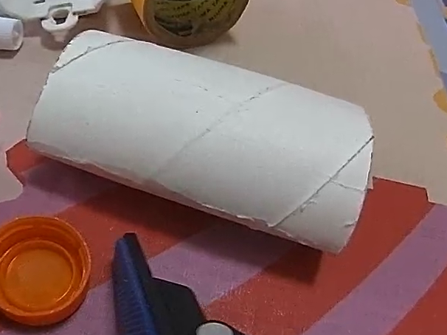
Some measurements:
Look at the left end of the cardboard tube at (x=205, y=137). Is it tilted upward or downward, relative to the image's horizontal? upward
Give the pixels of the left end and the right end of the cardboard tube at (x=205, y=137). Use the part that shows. (x=39, y=84) and (x=366, y=194)
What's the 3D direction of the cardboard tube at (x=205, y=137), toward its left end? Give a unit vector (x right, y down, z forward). (-0.95, -0.32, 0.04)
